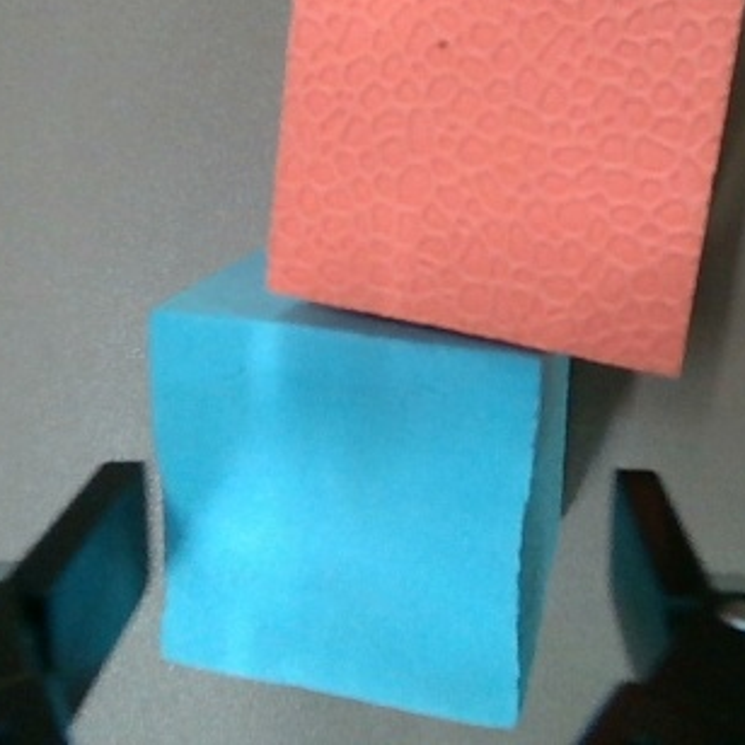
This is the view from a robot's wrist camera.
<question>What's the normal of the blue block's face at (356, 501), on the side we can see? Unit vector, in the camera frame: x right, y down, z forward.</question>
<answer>x=-0.20, y=0.33, z=-0.92</answer>
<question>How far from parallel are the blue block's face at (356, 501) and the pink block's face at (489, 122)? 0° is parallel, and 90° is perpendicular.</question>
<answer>5 deg</answer>
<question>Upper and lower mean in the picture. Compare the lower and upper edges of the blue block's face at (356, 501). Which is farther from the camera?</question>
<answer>The lower edge</answer>
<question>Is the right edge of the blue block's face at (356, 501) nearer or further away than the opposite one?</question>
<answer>Nearer</answer>
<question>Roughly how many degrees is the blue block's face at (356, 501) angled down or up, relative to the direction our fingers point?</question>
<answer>Down by 2 deg</answer>
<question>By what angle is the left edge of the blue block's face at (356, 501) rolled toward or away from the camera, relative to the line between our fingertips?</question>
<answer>Away from the camera by 8 deg</answer>
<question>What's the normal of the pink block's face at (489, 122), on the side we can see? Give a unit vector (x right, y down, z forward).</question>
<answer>x=-0.28, y=0.32, z=-0.91</answer>
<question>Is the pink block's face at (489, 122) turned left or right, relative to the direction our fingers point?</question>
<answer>Left</answer>
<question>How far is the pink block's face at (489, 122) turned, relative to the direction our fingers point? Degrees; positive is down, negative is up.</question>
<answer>2</answer>
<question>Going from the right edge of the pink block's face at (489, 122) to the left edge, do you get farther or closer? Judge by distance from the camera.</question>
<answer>Farther</answer>
